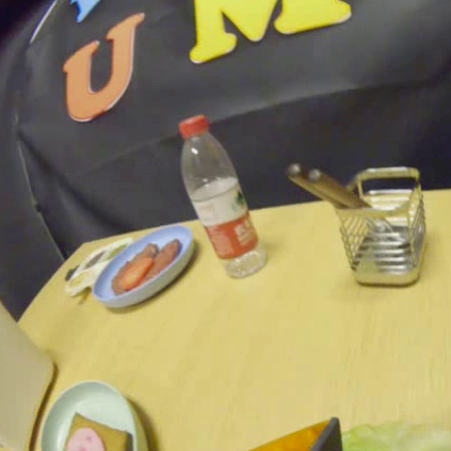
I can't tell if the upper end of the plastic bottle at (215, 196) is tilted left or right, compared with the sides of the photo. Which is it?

Left

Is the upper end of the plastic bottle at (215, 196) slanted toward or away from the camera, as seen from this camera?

Toward

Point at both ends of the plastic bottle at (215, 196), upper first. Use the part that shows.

(190, 117) and (251, 273)

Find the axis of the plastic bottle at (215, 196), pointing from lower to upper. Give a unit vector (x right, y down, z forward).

[-0.38, -0.87, -0.31]

